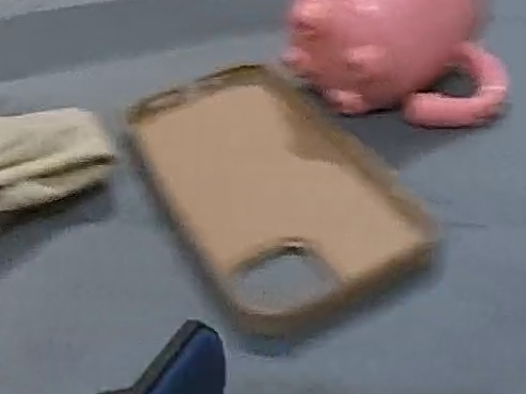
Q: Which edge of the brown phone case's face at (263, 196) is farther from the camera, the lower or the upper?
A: Upper
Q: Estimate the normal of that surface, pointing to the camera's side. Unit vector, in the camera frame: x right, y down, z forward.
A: [-0.13, -0.75, -0.65]
